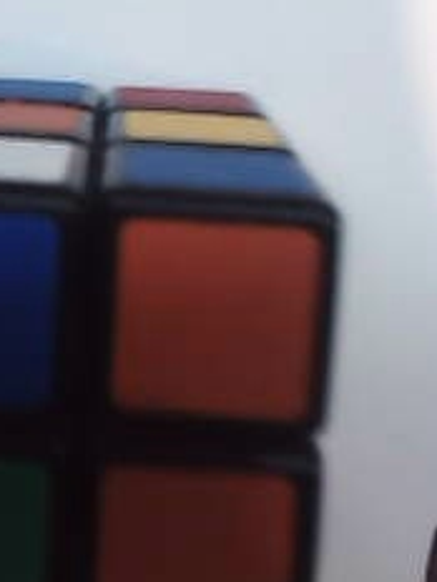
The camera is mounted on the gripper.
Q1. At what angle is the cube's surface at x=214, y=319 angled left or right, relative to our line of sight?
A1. 4° right

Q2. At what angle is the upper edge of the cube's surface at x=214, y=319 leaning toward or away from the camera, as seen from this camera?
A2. 17° toward

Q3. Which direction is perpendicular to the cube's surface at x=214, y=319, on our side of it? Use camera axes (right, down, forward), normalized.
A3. x=0.07, y=0.27, z=-0.96

